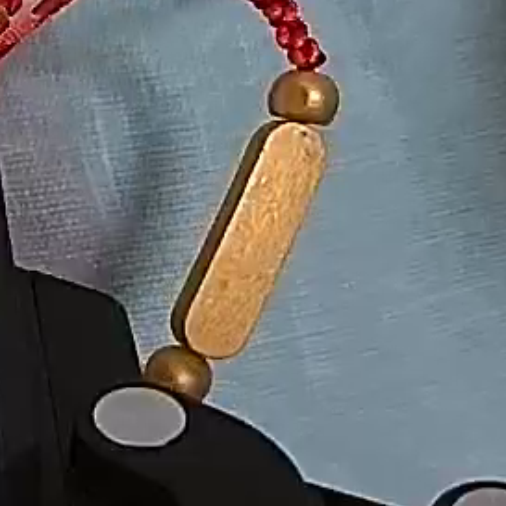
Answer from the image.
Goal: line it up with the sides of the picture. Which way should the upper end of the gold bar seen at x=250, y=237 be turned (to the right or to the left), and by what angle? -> Turn it to the left by 24°.
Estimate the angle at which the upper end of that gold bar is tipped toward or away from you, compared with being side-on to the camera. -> Away from me by 5°.
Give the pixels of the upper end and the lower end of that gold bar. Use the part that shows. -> x=301, y=121 and x=196, y=352
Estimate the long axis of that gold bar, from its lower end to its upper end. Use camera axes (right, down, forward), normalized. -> [0.40, -0.91, 0.08]
